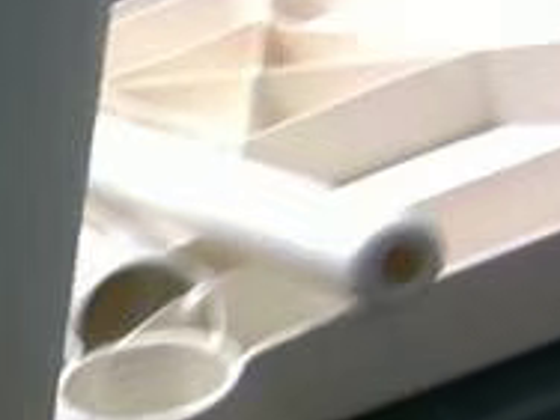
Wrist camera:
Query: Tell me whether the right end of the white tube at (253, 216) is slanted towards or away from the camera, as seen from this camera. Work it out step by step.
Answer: Ends: right (440, 270); left (82, 168)
Axis, left to right (right, down, forward): x=0.50, y=0.16, z=-0.85
Result: towards
